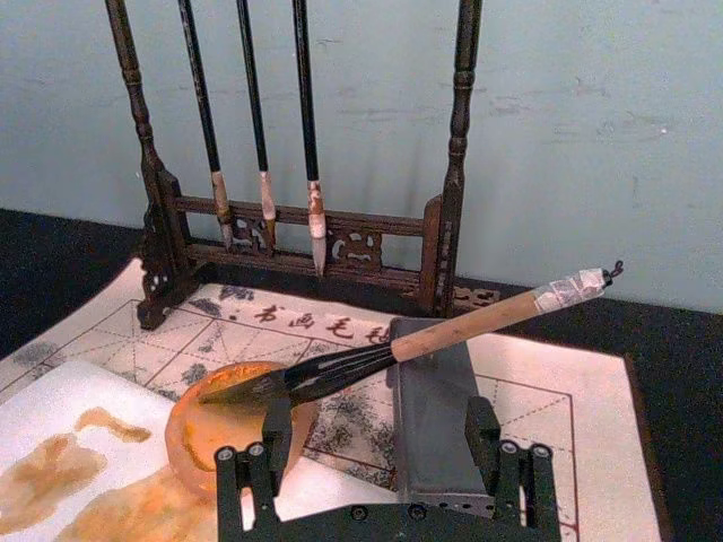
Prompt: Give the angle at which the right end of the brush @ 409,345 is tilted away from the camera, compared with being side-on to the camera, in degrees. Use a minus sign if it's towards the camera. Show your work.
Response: Ends: right 626,273; left 202,414
Axis, left to right (right, down, forward): [0.87, -0.36, -0.34]
Result: -22

